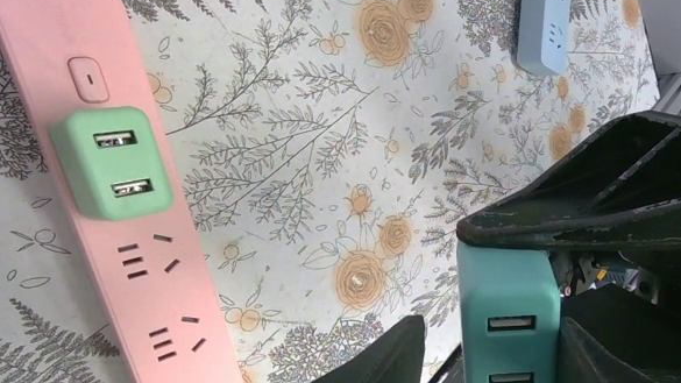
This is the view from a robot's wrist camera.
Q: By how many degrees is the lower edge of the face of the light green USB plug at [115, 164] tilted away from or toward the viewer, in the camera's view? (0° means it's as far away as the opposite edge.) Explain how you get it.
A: Normal (right, down, forward): x=0.53, y=-0.01, z=-0.85
Result: Toward the viewer by 3 deg
